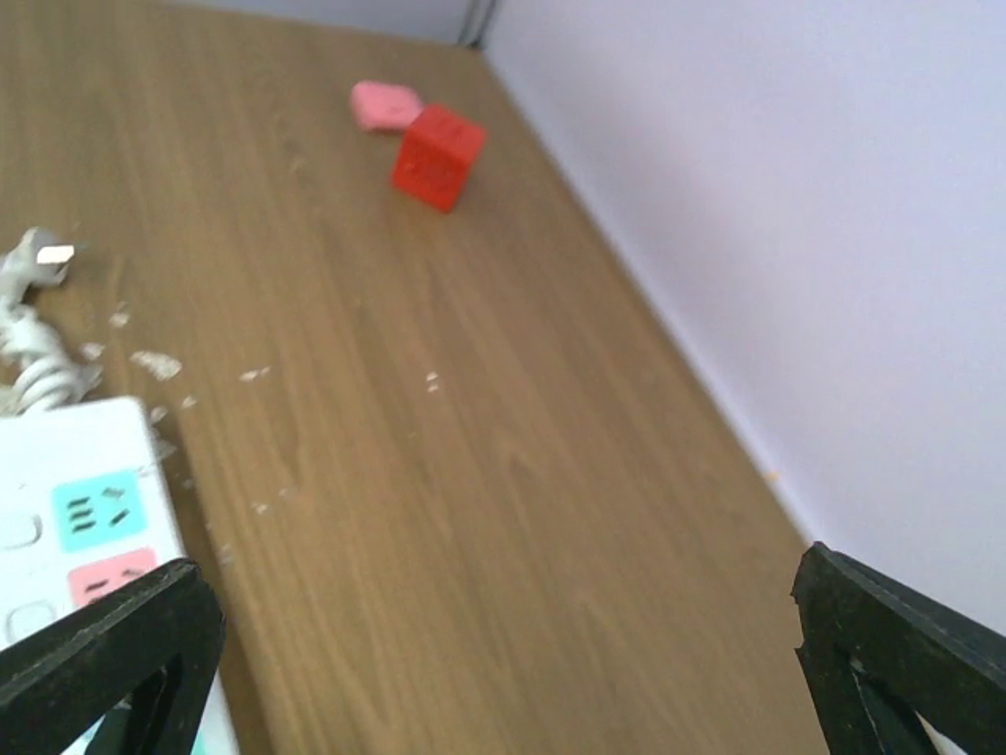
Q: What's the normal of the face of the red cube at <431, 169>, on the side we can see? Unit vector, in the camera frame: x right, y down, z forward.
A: x=-0.27, y=0.71, z=-0.65
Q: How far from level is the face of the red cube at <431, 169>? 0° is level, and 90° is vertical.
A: 89 deg.
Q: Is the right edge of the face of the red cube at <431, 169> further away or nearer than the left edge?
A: Nearer.
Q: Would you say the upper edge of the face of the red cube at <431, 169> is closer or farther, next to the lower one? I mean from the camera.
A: Closer.
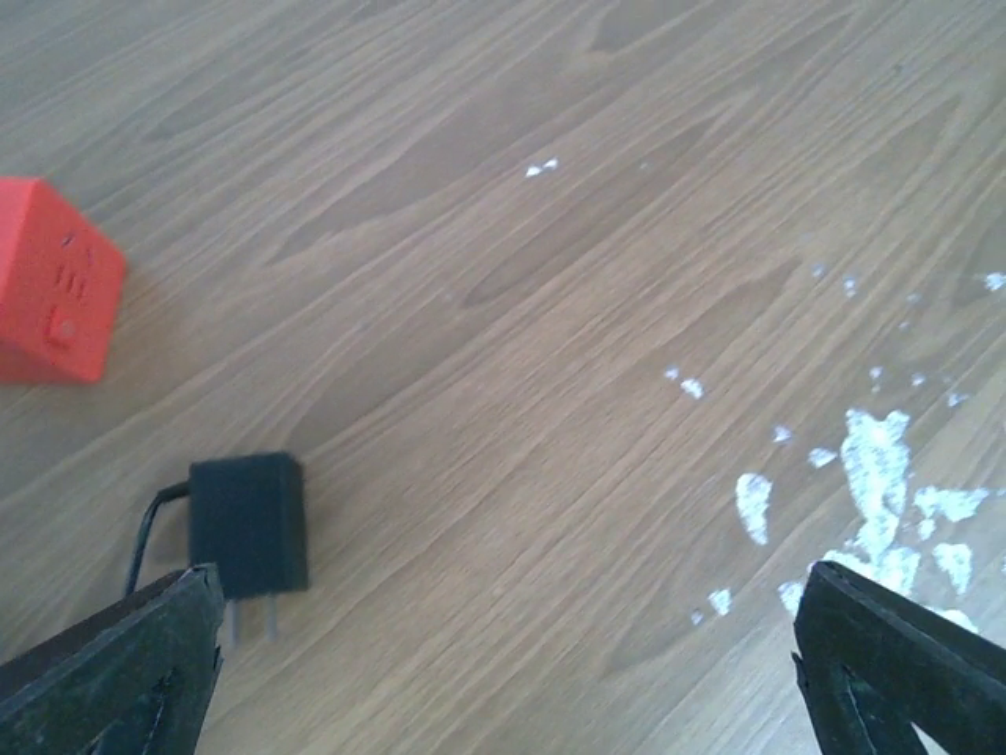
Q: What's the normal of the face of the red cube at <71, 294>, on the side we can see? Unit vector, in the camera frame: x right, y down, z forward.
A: x=1.00, y=0.04, z=0.03
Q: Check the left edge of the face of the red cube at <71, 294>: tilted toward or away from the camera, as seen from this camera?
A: Toward.
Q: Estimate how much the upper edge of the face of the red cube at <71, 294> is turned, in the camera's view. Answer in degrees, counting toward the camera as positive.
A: 0
